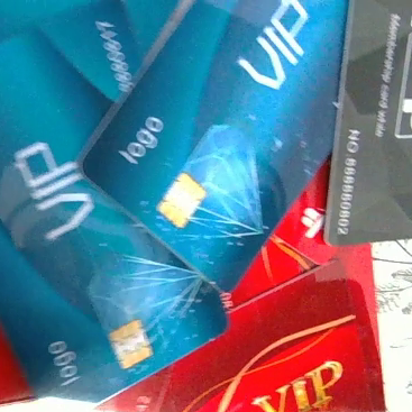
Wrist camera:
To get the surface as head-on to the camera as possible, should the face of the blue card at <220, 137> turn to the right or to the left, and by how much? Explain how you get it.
Normal (right, down, forward): x=0.57, y=0.08, z=-0.82
Result: turn it 36 degrees left
